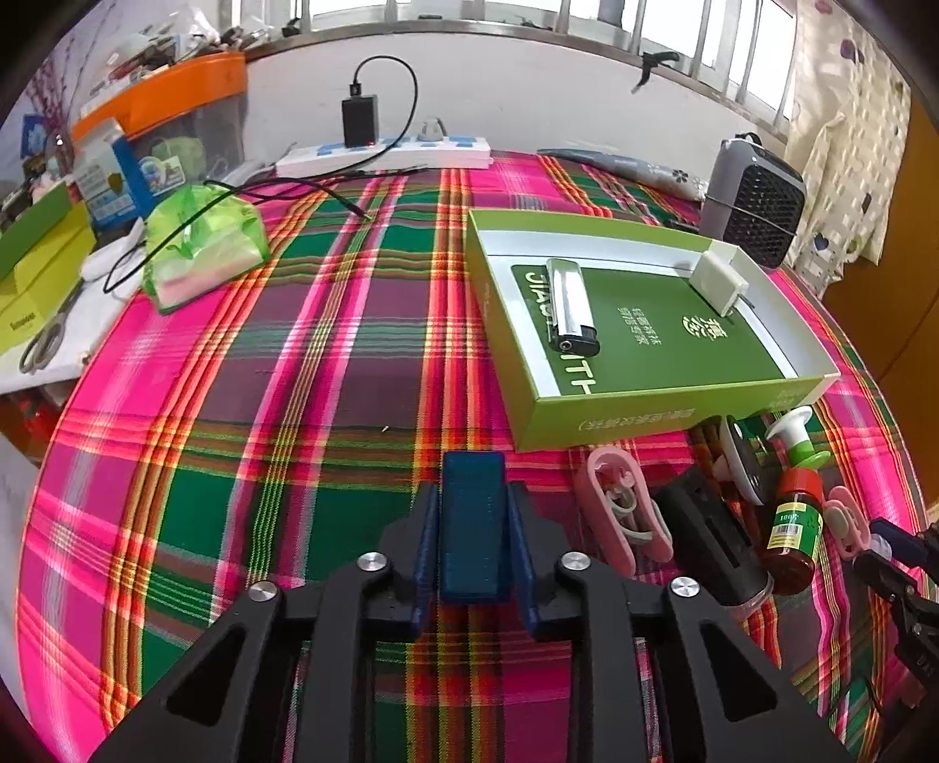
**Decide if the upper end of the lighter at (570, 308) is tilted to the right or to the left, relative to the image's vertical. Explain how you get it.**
Ends: upper (561, 257); lower (577, 359)
Result: To the left.

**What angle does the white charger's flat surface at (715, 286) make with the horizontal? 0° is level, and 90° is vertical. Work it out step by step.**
Normal (right, down, forward): (-0.90, 0.26, -0.35)
Up: (0.06, -0.63, -0.77)
Result: 87 degrees.

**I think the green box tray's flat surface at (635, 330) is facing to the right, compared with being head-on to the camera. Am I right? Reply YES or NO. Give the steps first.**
Normal (right, down, forward): (0.07, -0.62, -0.78)
Result: YES

